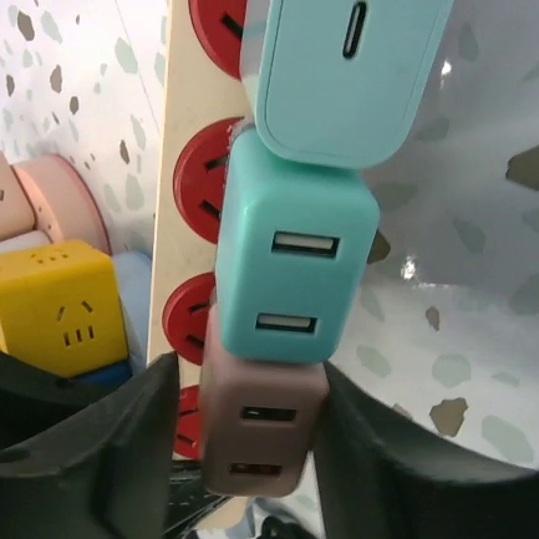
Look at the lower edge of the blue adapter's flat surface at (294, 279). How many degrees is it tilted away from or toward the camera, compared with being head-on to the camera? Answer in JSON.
{"direction": "away", "degrees": 30}

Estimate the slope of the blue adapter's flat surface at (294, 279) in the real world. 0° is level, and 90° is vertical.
46 degrees

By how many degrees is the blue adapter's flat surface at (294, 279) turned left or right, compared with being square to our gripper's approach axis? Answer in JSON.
{"direction": "none", "degrees": 0}

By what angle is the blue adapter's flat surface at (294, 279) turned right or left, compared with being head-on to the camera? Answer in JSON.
{"direction": "right", "degrees": 5}

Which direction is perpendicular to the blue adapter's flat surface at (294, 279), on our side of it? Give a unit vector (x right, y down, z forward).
(0.04, 0.48, -0.88)

